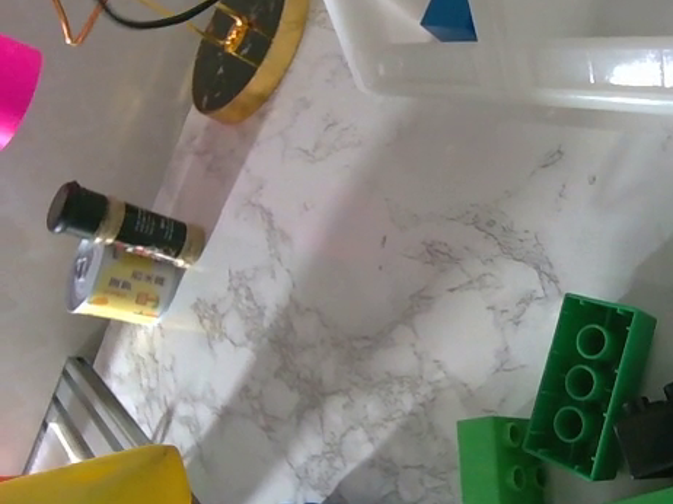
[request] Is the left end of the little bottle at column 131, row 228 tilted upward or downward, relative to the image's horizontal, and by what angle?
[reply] 17° up
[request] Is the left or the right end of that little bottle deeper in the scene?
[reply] right
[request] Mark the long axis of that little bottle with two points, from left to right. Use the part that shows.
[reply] column 51, row 203 and column 202, row 250
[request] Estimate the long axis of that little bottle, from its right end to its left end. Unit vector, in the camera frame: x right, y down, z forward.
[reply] [-0.76, -0.29, -0.59]
